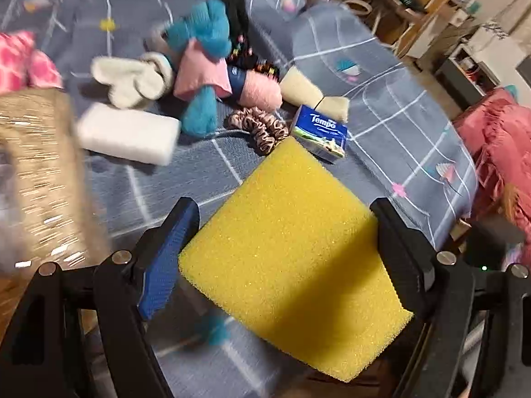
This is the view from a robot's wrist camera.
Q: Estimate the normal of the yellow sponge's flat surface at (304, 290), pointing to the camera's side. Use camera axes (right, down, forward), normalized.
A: x=0.13, y=-0.11, z=-0.98
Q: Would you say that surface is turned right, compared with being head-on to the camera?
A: yes
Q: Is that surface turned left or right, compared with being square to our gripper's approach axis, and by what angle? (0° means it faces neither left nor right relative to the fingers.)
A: right by 13°
